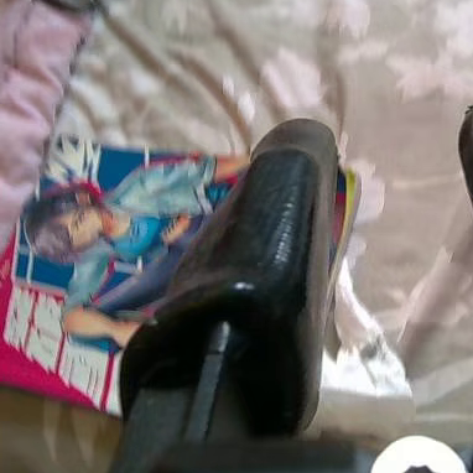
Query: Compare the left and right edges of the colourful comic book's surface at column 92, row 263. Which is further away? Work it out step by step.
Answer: Normal (right, down, forward): (-0.42, -0.39, -0.82)
Result: The left edge.
